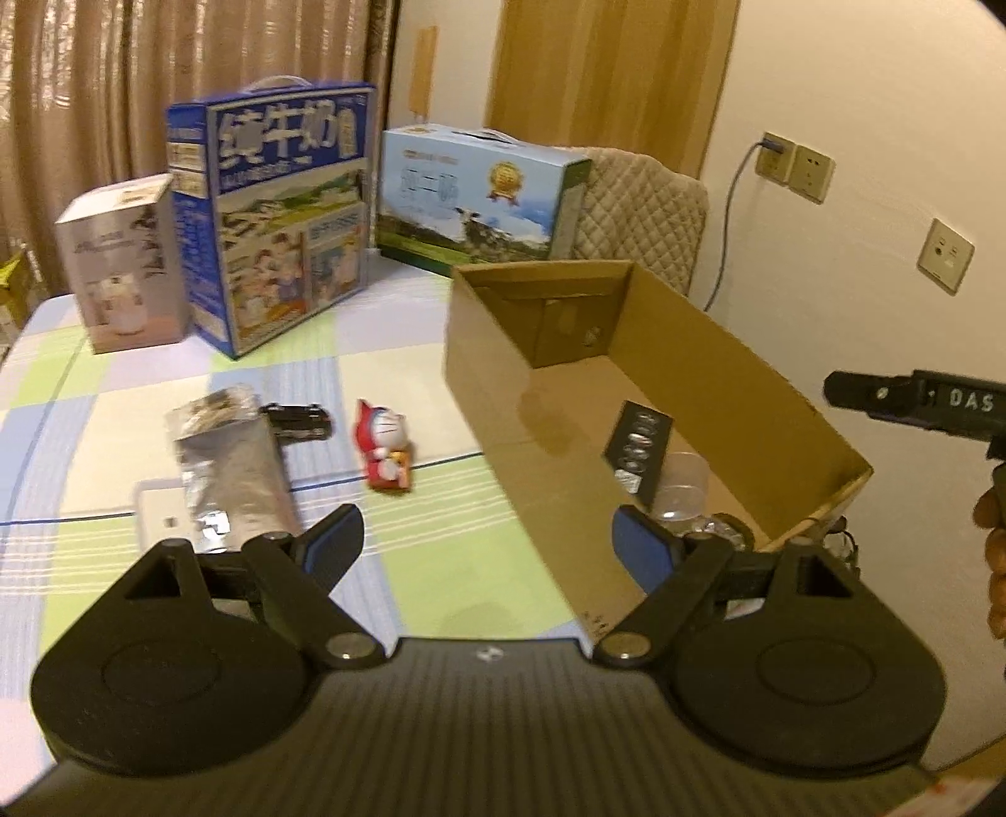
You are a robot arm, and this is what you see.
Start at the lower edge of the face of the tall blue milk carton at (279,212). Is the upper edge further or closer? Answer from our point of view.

Closer

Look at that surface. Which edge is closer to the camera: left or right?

The left edge

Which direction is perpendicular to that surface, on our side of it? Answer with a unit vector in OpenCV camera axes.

x=0.86, y=0.43, z=-0.29

